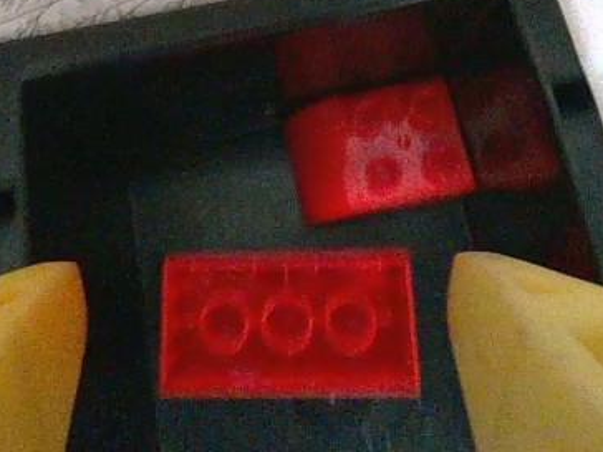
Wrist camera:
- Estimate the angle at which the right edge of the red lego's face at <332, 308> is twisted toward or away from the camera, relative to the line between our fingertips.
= 8 degrees toward
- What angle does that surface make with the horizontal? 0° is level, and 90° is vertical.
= 11 degrees
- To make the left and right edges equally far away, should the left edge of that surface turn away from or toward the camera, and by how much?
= turn it 3 degrees toward the camera
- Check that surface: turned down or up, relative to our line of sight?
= up
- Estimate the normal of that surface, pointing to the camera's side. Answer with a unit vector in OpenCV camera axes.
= [-0.09, -0.25, -0.96]
